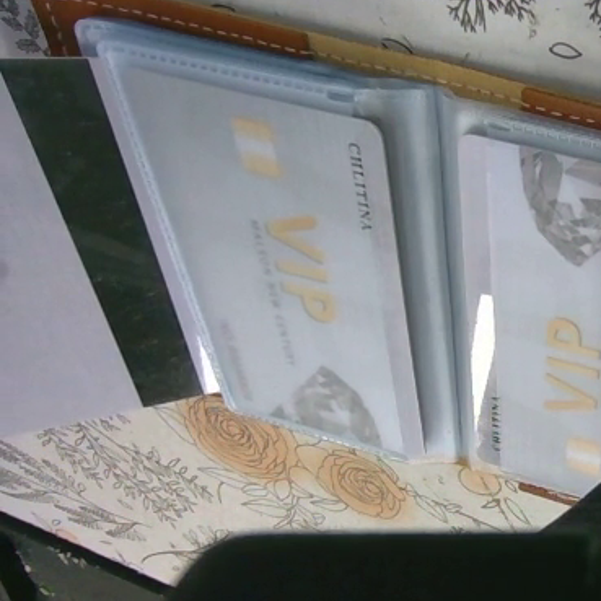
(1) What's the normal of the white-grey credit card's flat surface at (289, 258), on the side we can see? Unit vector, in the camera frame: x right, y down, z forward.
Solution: [-0.60, 0.51, -0.62]
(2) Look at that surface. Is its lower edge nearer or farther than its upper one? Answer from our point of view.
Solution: Farther.
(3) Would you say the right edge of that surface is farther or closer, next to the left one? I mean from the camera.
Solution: Closer.
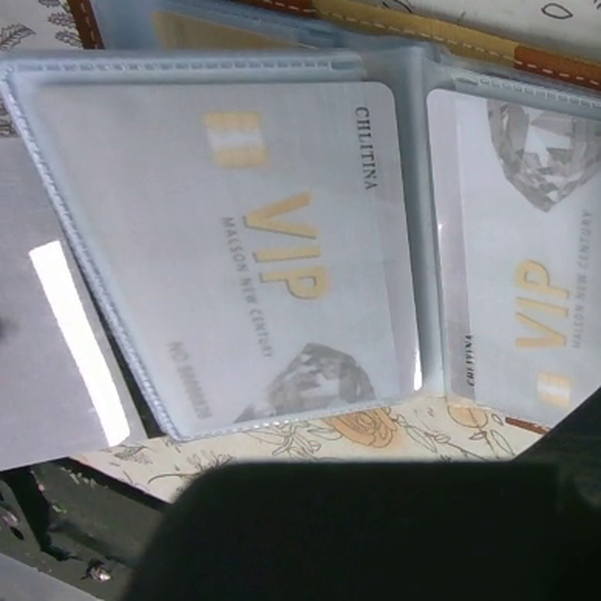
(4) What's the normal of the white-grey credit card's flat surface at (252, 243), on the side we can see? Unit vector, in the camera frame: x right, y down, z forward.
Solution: [0.04, 0.63, -0.77]
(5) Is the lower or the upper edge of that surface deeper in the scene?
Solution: Lower.
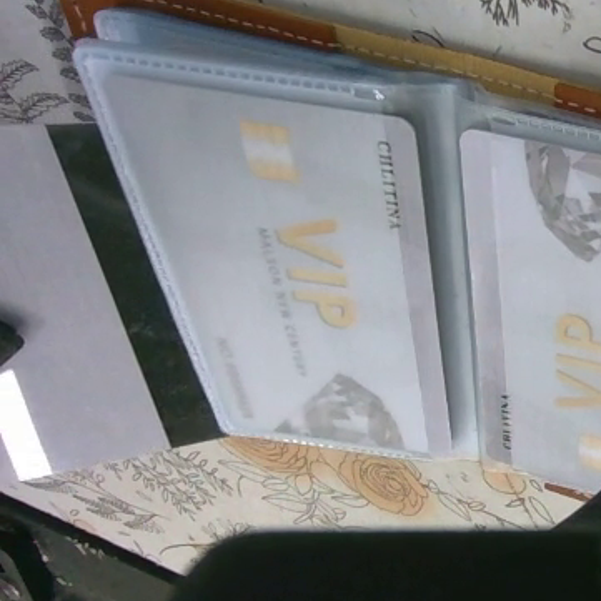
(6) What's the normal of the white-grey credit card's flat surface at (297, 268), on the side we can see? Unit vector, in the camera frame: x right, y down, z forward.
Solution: [-0.46, 0.56, -0.69]
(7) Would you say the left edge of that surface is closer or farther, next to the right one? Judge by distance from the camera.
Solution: Farther.
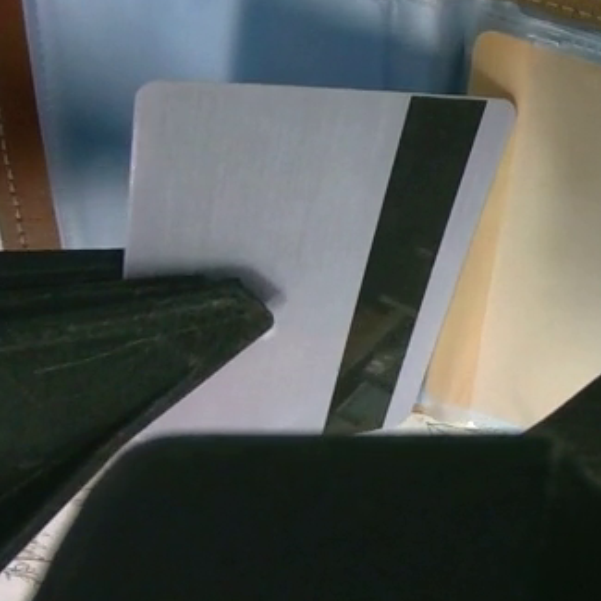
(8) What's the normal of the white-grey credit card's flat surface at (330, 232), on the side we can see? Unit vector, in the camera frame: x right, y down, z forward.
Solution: [0.25, 0.66, -0.71]
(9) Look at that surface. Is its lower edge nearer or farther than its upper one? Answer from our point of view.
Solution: Farther.
